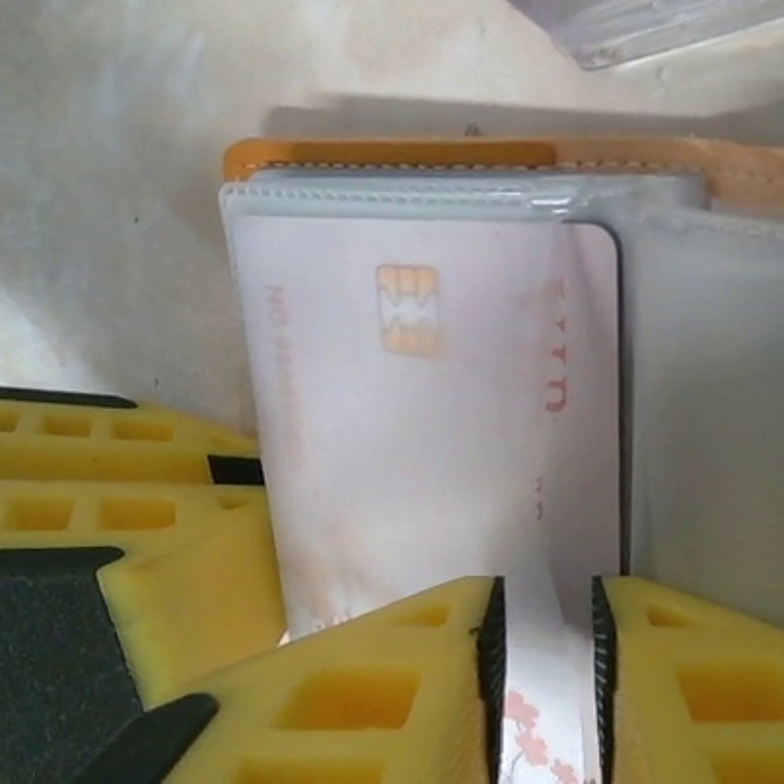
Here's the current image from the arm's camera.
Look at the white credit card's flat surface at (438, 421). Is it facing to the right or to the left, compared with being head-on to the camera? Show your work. Normal (right, down, forward): [-0.61, 0.32, -0.72]
Result: Left
